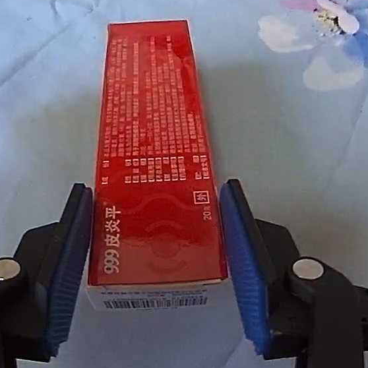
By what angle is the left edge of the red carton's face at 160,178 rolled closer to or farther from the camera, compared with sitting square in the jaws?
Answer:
farther by 4 degrees
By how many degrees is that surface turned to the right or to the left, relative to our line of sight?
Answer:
left by 3 degrees
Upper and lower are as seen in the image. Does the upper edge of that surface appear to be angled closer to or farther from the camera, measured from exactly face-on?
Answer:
farther
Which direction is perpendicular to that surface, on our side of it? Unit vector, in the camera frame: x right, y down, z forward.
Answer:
[0.00, -0.56, -0.83]
